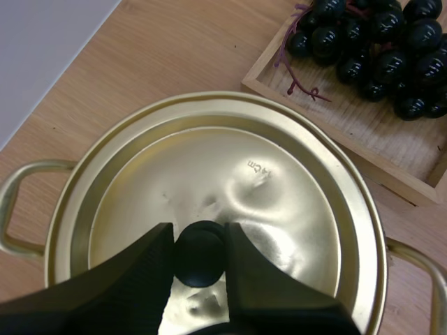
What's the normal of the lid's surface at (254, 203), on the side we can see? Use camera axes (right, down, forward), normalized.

(-0.12, -0.13, -0.98)

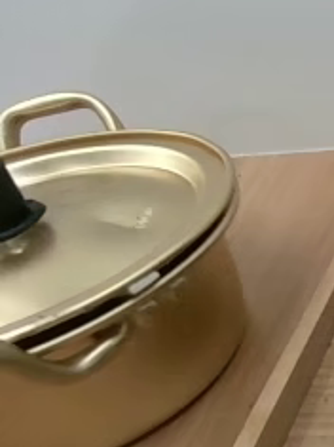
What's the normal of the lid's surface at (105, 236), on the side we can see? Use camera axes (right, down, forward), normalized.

(-0.31, -0.84, -0.45)

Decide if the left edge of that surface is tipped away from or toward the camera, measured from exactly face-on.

Away

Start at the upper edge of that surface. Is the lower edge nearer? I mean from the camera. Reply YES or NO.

YES

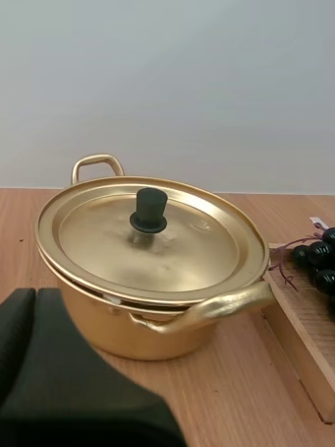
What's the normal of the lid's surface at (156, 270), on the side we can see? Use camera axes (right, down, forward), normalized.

(0.14, -0.85, -0.50)

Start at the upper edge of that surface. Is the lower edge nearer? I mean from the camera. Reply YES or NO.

YES

